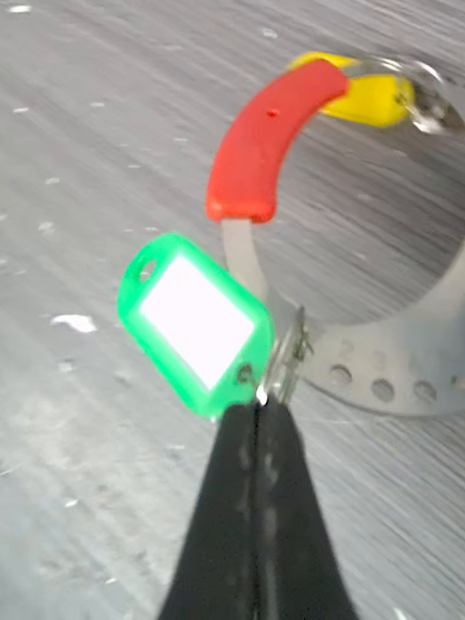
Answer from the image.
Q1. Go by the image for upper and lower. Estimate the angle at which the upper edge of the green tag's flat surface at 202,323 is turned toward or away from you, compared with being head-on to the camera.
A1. Away by 8 deg.

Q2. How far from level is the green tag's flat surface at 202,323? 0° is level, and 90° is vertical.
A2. 8 deg.

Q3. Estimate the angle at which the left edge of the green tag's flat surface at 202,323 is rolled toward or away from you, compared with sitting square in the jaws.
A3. Away by 16 deg.

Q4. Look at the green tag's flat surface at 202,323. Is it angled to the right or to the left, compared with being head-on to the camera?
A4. Left.

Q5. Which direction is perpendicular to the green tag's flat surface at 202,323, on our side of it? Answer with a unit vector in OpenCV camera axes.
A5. x=-0.31, y=-0.15, z=-0.94

